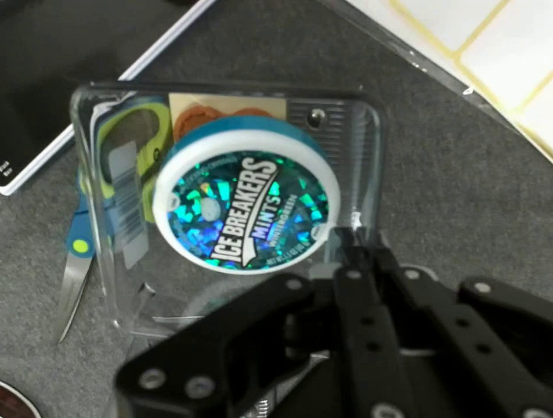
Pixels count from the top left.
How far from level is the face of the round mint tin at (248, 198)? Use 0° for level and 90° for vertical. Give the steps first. Normal (right, down, forward): (0.06, 0.52, -0.85)
Up: (-0.02, 0.38, -0.93)
Result: 10°.
